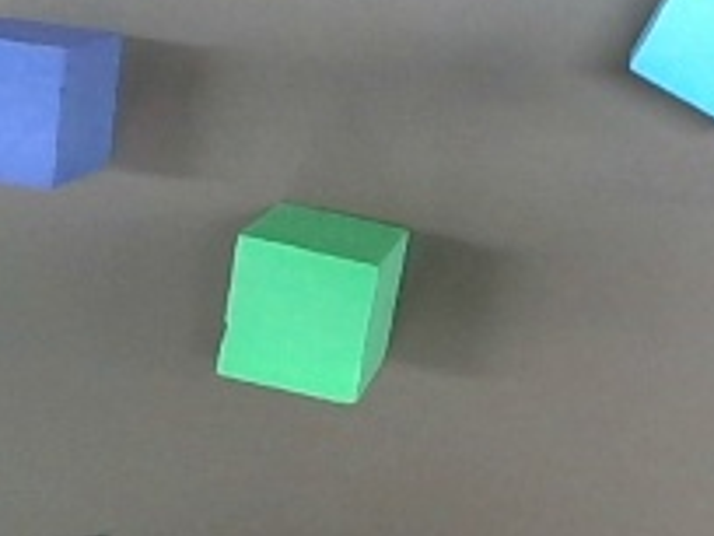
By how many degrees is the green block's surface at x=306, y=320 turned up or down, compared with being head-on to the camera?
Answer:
Down by 15 degrees.
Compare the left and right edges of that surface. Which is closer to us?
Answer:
Right.
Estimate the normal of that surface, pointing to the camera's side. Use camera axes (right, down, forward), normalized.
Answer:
x=-0.25, y=0.21, z=-0.95
